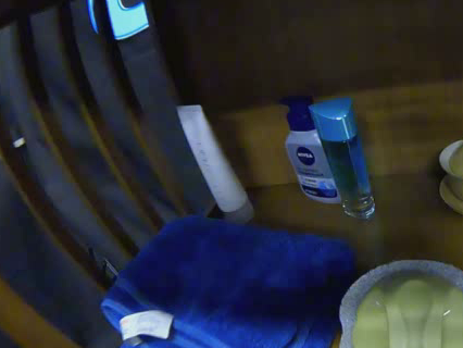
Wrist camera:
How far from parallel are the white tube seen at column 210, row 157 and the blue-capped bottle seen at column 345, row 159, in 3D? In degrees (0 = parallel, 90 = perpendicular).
5°
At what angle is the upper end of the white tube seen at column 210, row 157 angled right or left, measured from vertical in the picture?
26° left
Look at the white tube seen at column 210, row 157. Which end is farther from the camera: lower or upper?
The lower end
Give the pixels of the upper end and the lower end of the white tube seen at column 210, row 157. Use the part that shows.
column 186, row 103 and column 238, row 210
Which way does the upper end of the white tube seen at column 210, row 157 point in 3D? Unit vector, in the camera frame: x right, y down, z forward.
x=-0.40, y=-0.84, z=-0.37
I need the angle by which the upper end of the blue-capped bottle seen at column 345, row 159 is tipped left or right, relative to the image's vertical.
17° left
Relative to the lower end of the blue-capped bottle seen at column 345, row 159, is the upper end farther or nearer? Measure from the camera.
Nearer
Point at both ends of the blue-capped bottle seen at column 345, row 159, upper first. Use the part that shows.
column 328, row 100 and column 364, row 218
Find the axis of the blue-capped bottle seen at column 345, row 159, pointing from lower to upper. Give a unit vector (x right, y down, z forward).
x=-0.41, y=-0.80, z=-0.44
